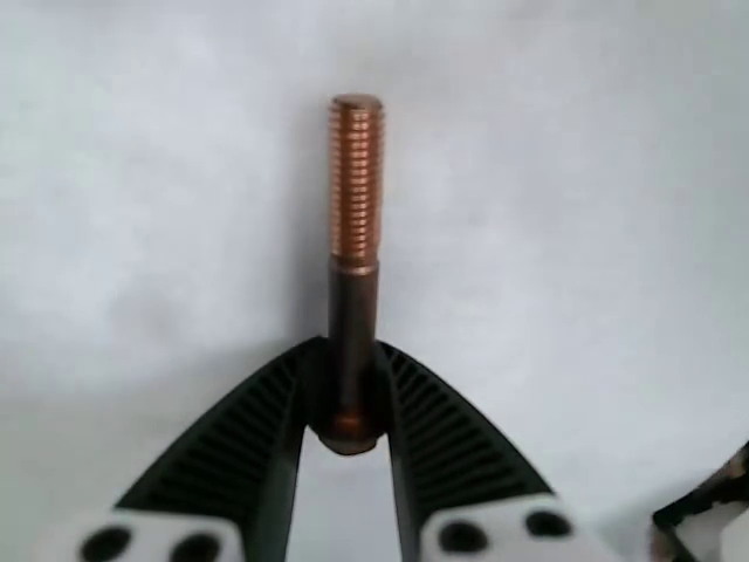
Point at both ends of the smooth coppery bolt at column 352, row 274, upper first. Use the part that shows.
column 359, row 94 and column 346, row 453
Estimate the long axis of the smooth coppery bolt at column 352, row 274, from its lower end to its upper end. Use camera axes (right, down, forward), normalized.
(0.05, -0.88, -0.47)
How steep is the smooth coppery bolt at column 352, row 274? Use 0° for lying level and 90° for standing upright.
4 degrees
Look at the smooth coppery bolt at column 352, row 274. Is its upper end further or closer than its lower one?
closer
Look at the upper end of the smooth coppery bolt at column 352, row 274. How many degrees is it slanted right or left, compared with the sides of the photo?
2 degrees right
